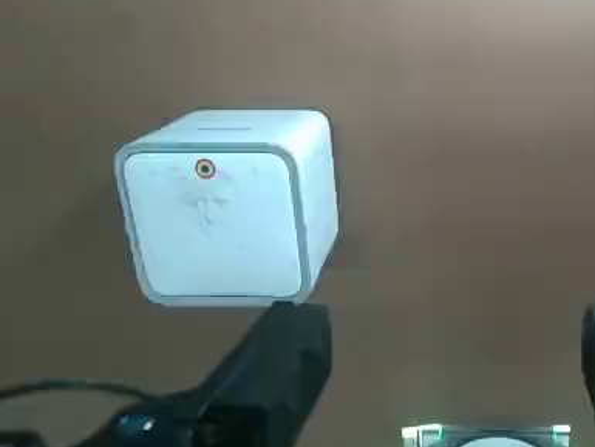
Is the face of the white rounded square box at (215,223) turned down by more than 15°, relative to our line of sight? yep
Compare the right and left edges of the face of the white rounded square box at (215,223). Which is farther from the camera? left
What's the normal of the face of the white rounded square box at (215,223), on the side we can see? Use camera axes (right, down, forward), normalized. (-0.29, 0.47, -0.83)
